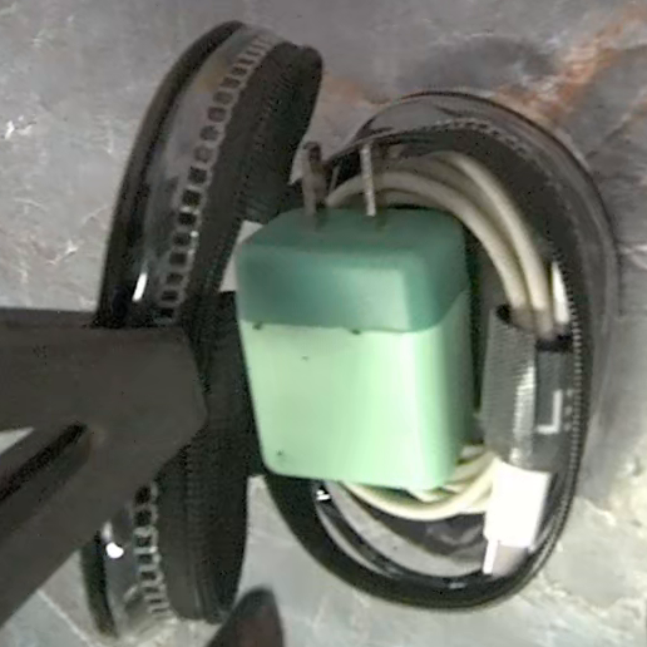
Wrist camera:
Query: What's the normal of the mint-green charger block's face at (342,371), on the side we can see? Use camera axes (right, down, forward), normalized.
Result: (-0.37, 0.43, -0.82)
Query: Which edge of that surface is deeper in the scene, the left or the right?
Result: Left
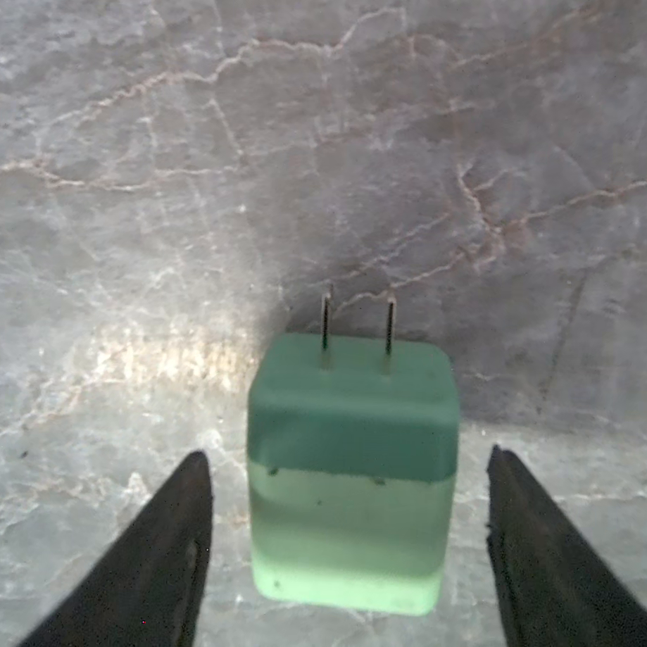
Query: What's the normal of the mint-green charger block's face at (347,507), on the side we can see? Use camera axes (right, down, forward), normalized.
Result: (-0.11, 0.41, -0.90)
